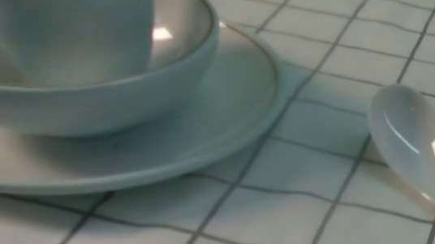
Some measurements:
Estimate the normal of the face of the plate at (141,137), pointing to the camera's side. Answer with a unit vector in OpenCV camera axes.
(-0.11, -0.84, -0.53)
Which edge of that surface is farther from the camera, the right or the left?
The left edge.
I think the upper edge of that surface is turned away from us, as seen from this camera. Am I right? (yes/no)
Yes.
